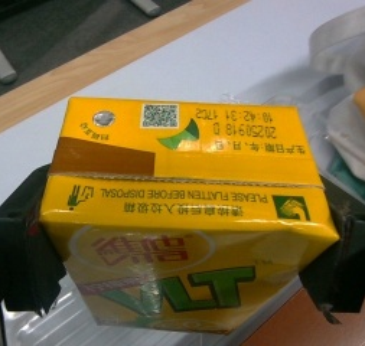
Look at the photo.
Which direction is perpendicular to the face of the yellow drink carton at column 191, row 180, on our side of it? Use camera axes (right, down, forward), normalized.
[0.10, -0.51, -0.86]
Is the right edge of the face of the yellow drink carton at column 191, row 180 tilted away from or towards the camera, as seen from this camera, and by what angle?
Away from the camera by 8°
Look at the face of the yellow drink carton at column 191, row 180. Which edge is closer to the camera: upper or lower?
The lower edge
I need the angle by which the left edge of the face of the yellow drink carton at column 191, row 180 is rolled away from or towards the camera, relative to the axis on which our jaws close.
Away from the camera by 1°
